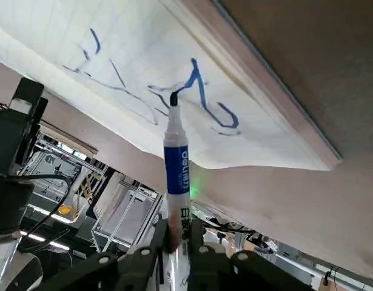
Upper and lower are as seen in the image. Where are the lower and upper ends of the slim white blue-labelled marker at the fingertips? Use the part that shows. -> x=183, y=290 and x=173, y=92
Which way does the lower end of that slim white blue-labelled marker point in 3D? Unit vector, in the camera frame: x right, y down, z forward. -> x=0.04, y=0.98, z=0.19
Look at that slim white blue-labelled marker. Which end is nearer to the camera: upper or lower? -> the upper end
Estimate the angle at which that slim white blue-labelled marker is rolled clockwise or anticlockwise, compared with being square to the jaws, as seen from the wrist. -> 1 degree anticlockwise
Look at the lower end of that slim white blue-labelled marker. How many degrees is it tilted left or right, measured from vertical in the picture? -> 3 degrees right
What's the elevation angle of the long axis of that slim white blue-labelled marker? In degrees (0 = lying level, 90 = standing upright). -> 50 degrees
